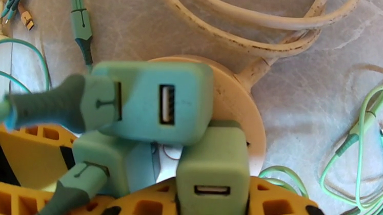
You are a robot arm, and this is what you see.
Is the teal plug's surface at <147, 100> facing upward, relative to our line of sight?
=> No.
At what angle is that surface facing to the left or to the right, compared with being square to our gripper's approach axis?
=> Left by 1°.
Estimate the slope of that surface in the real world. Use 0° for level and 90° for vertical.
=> 3°.
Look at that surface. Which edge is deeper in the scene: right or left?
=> Left.
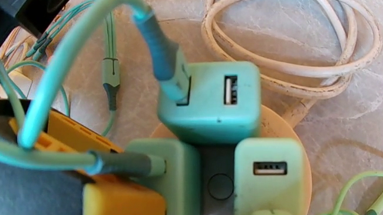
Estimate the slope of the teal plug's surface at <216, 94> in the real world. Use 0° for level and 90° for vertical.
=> 4°.
